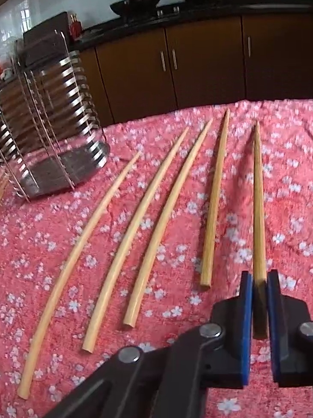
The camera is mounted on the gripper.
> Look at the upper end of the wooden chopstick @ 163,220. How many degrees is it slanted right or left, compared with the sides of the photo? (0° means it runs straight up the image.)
22 deg right
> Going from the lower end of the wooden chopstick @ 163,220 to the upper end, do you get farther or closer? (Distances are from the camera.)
farther
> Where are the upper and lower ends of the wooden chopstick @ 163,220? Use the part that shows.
210,119 and 127,325
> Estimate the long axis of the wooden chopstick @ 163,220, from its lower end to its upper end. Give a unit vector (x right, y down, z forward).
x=0.32, y=-0.69, z=0.65
